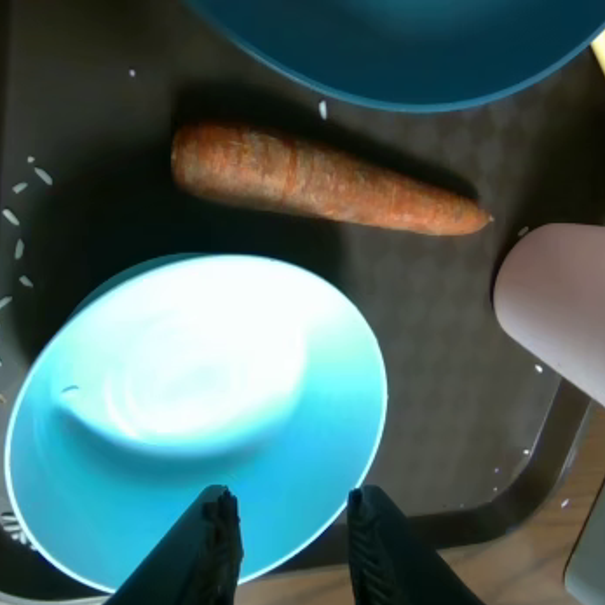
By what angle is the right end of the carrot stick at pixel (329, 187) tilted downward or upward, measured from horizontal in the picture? Down by 14 degrees
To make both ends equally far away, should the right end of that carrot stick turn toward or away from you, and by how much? Turn it toward me by 35 degrees
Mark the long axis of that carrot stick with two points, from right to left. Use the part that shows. (488, 225) and (172, 149)
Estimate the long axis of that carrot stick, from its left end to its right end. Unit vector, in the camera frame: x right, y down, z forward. (0.84, 0.10, 0.53)
